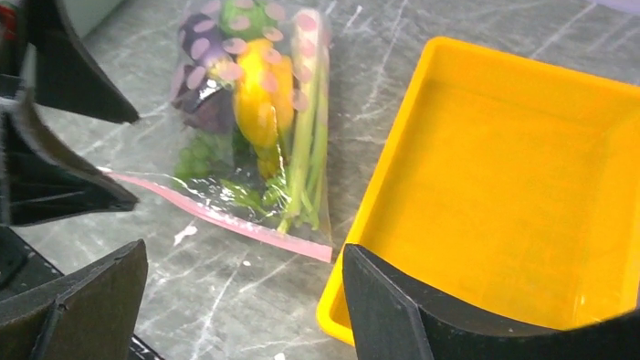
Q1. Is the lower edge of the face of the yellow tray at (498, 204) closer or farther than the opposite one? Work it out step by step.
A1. Normal (right, down, forward): (0.03, -0.43, -0.90)
Result: Closer

